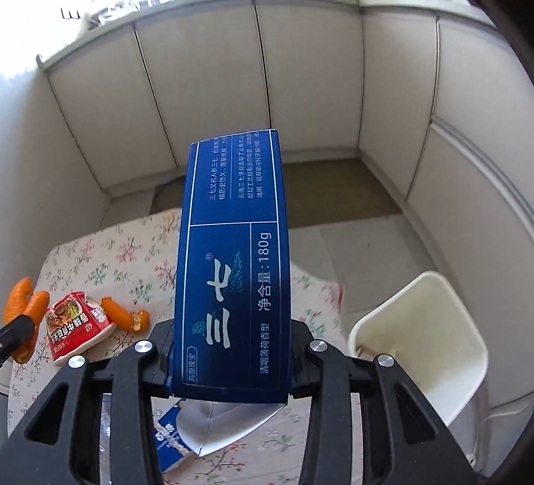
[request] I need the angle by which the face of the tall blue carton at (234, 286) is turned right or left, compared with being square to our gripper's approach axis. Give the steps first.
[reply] Normal (right, down, forward): x=0.00, y=-0.31, z=-0.95
Fingers: x=-0.15, y=-0.24, z=0.96
Result: Left by 11°.
